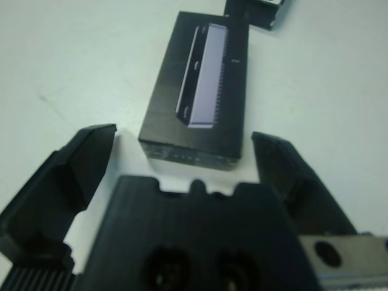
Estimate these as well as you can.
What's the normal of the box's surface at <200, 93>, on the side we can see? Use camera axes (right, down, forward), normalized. [0.07, -0.39, -0.92]
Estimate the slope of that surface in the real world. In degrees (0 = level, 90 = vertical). 1°
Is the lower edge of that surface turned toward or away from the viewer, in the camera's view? toward
